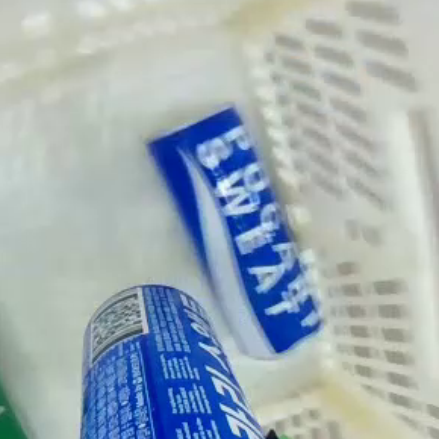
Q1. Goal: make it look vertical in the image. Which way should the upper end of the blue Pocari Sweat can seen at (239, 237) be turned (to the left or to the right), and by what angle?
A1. Turn it to the right by 23°.

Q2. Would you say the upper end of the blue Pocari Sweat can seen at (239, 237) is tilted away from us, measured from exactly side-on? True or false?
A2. False.

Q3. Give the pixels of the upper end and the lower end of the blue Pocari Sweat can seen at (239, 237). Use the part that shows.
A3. (188, 124) and (286, 351)

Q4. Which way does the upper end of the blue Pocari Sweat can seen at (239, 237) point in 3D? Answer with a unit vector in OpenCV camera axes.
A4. x=-0.39, y=-0.90, z=-0.17

